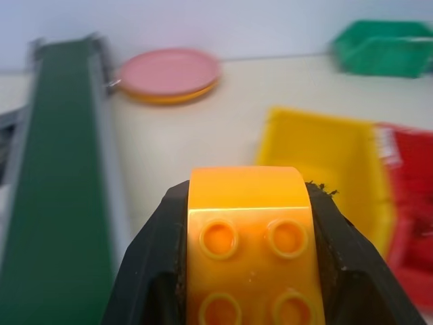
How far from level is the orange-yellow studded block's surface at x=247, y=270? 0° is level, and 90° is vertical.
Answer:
32°
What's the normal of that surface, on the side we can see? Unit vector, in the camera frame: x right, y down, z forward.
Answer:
(-0.03, -0.24, -0.97)
